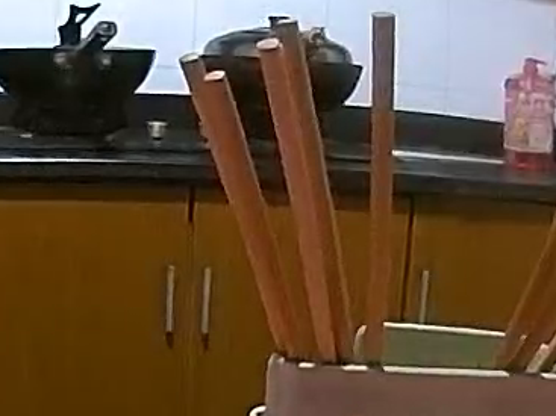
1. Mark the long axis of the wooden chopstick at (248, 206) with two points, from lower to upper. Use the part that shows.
(296, 361) and (196, 53)
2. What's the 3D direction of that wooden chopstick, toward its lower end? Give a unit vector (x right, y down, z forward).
(0.26, 0.86, 0.43)
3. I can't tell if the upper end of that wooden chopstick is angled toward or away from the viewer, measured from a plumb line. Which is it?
Toward
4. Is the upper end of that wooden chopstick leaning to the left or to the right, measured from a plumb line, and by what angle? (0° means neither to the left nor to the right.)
Left by 21°
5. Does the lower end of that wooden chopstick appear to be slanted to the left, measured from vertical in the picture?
No
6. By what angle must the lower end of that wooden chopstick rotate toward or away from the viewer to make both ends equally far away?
Turn it toward the viewer by 26°
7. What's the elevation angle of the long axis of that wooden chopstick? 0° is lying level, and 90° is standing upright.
62°
